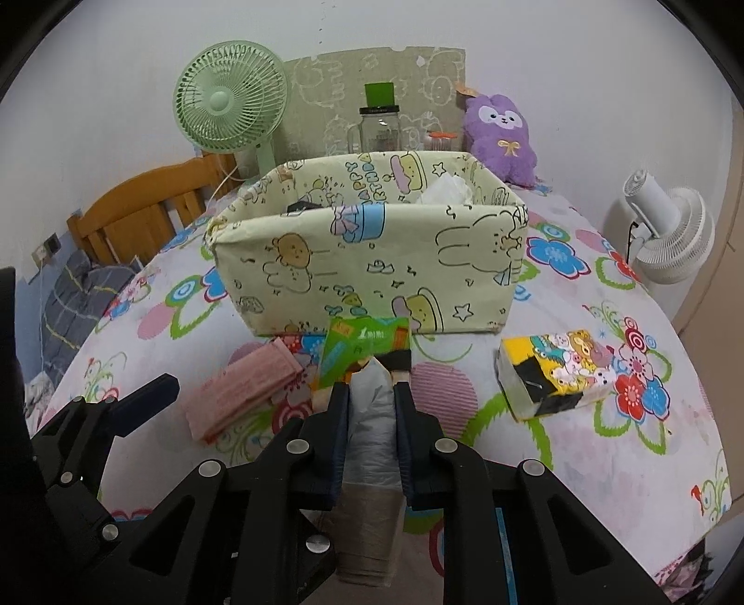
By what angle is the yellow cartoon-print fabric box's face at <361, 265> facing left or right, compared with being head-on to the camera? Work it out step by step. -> Normal (right, down, forward): (-0.03, 0.68, -0.74)
Result: 4° left
